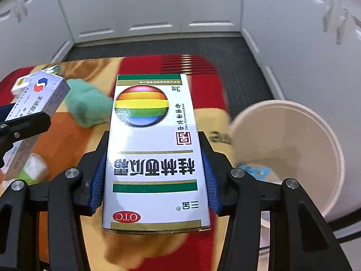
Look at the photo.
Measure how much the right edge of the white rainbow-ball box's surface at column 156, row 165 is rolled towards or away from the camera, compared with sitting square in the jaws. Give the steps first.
Normal (right, down, forward): (0.12, -0.48, -0.87)
Line between the fingertips: (0.99, -0.02, 0.16)
Result: 1° towards.

